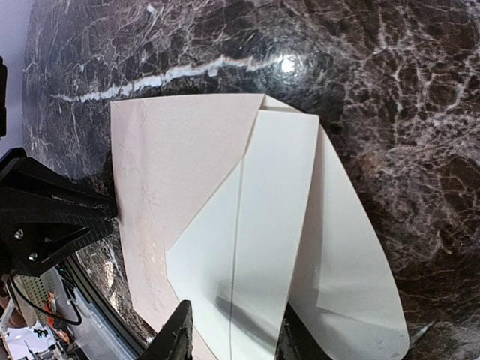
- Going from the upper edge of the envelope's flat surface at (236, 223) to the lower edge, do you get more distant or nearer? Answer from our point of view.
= More distant
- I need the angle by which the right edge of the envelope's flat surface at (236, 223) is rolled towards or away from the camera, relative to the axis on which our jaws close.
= Towards by 38 degrees
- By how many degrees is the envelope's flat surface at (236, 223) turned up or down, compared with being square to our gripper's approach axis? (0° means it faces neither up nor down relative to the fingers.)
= Up by 14 degrees
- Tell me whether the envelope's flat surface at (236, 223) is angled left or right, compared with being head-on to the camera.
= Left
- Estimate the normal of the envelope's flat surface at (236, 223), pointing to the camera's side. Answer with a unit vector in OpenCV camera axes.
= x=-0.59, y=0.16, z=-0.79
